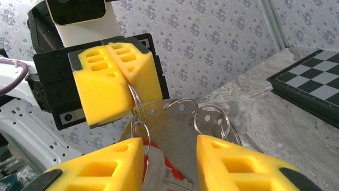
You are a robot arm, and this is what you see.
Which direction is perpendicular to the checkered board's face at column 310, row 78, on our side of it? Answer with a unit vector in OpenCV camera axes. [-0.46, -0.80, -0.38]
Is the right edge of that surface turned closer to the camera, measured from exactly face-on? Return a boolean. true
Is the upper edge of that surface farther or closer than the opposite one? farther
